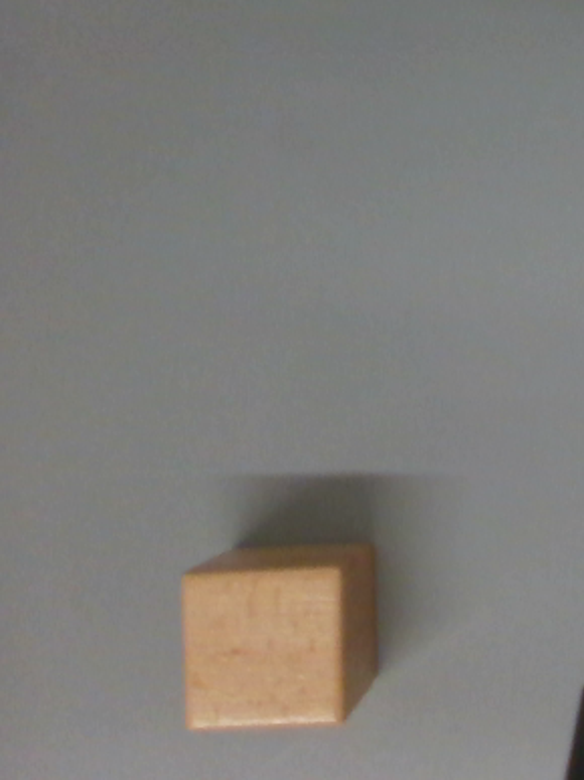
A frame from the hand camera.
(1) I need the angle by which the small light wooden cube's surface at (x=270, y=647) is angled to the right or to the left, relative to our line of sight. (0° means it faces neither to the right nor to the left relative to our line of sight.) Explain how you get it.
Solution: Normal (right, down, forward): (-0.27, 0.04, -0.96)
Result: 16 deg left.
